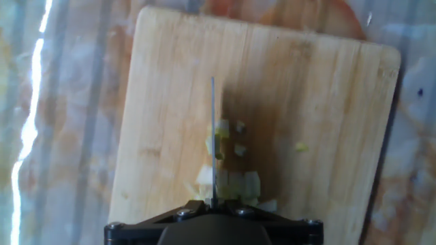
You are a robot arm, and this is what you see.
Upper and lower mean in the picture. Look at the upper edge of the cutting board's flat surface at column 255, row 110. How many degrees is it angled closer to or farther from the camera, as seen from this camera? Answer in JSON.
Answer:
{"direction": "closer", "degrees": 5}
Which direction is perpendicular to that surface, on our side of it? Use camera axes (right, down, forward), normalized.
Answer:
(-0.02, 0.12, -0.99)
